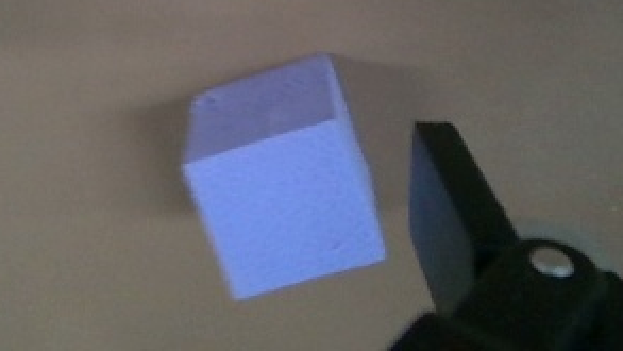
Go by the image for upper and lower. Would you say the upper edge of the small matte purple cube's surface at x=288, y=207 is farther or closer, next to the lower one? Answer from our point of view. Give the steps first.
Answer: Normal (right, down, forward): [0.10, 0.57, -0.81]
Result: closer
